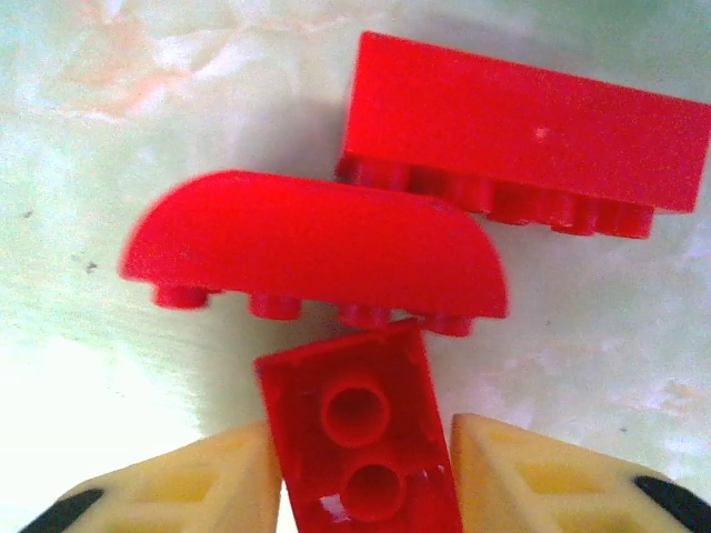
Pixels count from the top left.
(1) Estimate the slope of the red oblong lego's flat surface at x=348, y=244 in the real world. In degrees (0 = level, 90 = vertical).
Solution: 3°
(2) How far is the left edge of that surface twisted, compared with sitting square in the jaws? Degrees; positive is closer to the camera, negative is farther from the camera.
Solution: 6
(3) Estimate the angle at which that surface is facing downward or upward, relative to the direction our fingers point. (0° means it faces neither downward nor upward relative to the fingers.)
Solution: 21° up
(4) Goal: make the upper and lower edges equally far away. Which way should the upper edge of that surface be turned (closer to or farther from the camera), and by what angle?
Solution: turn it 1° farther from the camera
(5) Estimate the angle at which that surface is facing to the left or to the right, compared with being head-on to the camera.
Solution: 4° right
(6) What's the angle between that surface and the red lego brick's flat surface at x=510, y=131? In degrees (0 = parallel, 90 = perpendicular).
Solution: 3°
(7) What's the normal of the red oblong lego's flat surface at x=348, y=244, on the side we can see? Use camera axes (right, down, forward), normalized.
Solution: (0.08, 0.06, -0.99)
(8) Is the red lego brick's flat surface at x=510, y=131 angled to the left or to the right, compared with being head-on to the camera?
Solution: right
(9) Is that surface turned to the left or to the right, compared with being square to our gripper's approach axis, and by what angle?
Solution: 8° right
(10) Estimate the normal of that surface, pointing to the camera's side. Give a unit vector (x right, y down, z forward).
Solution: (0.11, 0.11, -0.99)
